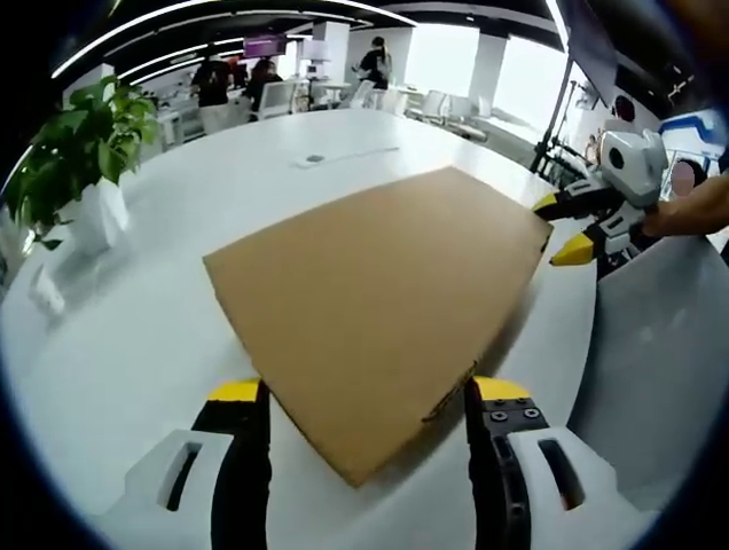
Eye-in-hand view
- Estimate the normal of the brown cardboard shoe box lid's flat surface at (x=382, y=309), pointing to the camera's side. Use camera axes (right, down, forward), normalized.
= [0.10, -0.66, -0.74]
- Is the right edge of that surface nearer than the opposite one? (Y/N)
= N
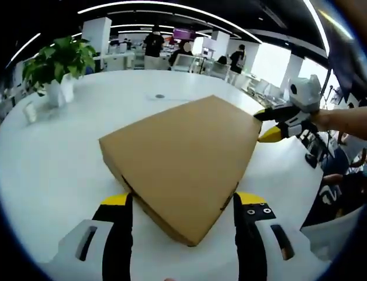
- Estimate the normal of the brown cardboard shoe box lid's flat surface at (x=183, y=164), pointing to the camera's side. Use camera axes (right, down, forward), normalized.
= [0.18, -0.72, -0.67]
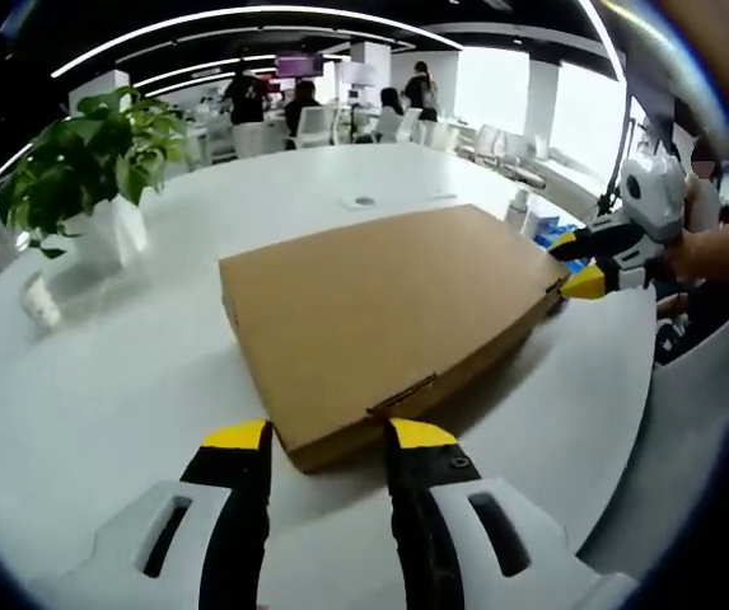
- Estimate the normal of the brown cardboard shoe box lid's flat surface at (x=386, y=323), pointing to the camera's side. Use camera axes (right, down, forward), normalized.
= [0.08, -0.71, -0.70]
